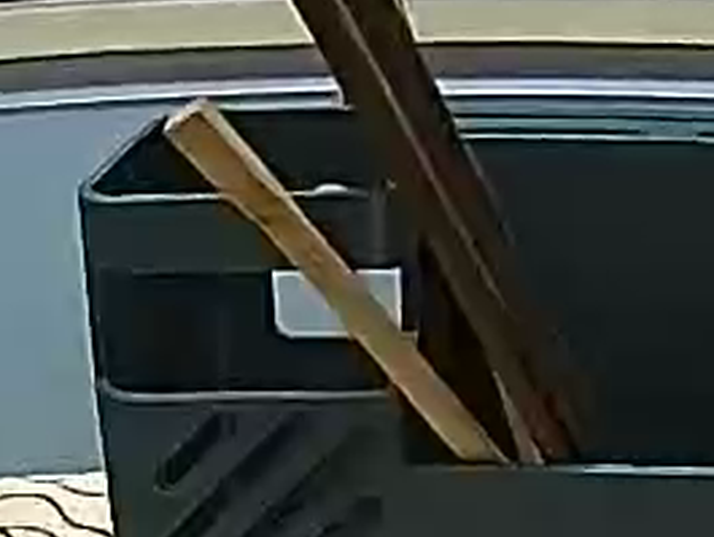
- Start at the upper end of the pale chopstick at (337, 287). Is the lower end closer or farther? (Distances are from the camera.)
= farther
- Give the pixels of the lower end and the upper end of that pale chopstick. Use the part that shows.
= (491, 469) and (181, 107)
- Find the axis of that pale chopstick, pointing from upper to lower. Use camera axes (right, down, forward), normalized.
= x=0.59, y=0.71, z=0.39
